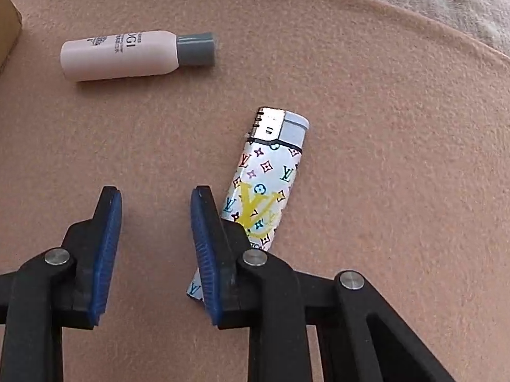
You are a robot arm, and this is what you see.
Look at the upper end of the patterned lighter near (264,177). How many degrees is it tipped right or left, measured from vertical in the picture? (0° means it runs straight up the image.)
17° right

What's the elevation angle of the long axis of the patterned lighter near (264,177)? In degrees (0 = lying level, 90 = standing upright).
3°

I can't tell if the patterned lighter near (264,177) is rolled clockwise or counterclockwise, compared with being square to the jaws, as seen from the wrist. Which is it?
Clockwise

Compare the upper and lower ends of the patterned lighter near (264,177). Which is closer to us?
The lower end

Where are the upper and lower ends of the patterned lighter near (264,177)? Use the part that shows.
(283,110) and (242,243)

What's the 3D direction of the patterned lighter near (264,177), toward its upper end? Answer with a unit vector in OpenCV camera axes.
x=0.30, y=-0.95, z=0.09

